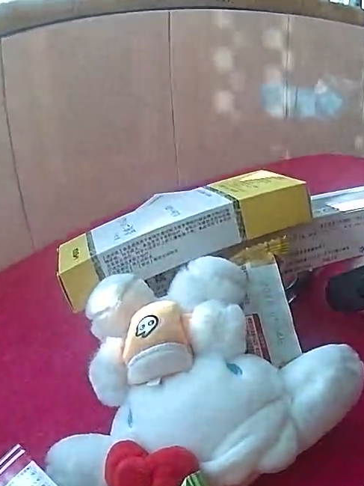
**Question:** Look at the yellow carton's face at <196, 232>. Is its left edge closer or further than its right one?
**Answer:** closer

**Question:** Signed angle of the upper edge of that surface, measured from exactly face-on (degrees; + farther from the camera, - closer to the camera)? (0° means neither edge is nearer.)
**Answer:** -4

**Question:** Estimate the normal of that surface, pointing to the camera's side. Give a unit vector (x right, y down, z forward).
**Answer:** (0.26, 0.08, -0.96)

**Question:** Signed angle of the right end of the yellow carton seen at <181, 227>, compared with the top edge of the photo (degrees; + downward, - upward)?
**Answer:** -18

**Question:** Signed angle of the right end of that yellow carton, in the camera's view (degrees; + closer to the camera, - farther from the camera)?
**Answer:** -14

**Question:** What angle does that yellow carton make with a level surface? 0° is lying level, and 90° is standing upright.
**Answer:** 3°

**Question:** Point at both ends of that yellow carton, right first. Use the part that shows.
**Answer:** <309, 194> and <58, 276>

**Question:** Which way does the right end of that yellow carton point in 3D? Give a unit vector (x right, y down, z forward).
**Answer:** (0.93, -0.29, 0.22)

